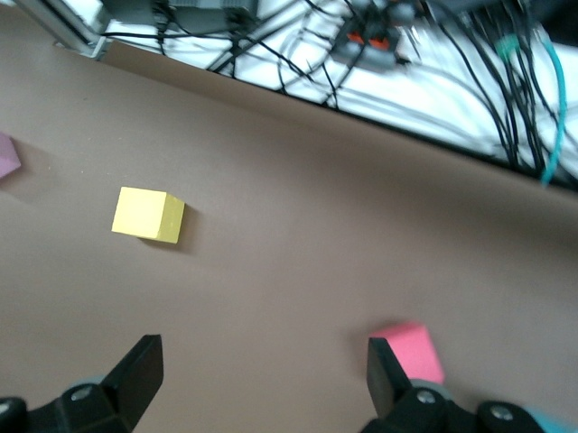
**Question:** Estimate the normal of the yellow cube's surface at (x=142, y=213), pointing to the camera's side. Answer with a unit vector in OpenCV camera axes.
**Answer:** (-0.11, -0.17, -0.98)

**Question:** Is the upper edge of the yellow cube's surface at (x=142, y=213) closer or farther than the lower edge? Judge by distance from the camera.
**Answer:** farther

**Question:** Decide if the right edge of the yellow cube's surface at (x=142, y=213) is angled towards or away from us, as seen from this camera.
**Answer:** towards us

